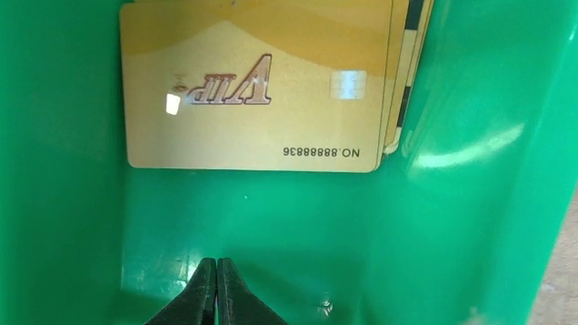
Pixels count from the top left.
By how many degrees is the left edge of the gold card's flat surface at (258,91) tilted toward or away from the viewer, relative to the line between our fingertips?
8 degrees away.
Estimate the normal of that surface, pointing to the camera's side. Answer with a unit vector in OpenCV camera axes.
[0.03, 0.15, -0.99]
